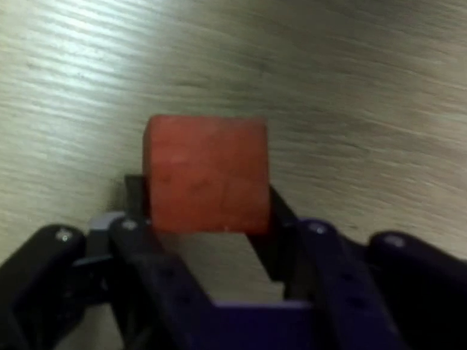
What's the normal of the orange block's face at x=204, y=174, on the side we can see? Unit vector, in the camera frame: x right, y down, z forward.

[0.27, -0.21, -0.94]

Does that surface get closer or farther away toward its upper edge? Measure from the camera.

Farther away.

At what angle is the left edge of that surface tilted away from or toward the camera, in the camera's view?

12 degrees toward.

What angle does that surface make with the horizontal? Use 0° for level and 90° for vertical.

11 degrees.

